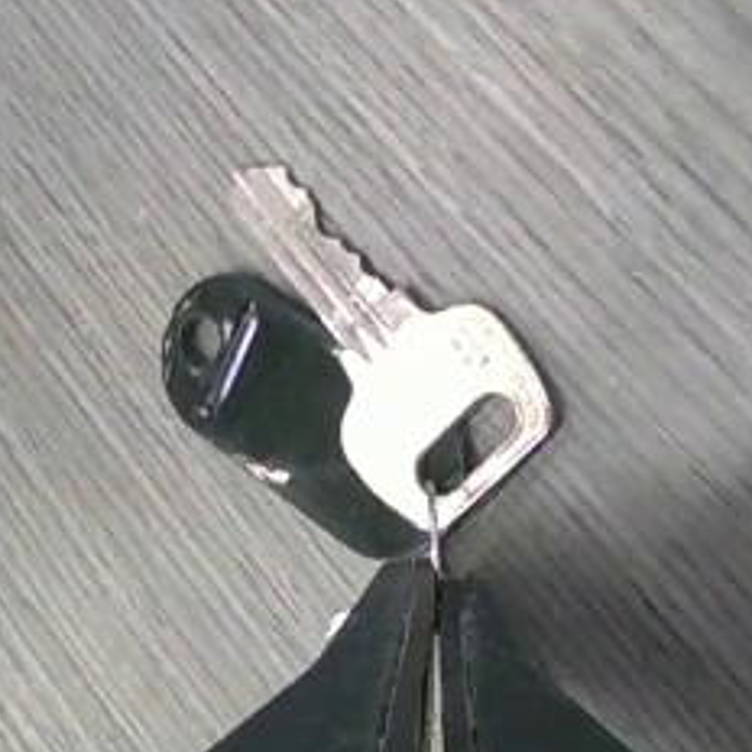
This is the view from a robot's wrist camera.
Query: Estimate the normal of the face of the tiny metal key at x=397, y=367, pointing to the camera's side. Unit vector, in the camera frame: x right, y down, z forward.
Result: [-0.55, -0.02, -0.83]
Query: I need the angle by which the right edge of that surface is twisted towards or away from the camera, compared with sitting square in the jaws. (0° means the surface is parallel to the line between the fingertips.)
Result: 30 deg towards the camera
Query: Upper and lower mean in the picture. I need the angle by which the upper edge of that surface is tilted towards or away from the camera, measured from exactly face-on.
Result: 2 deg away from the camera
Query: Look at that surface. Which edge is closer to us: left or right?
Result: the right edge
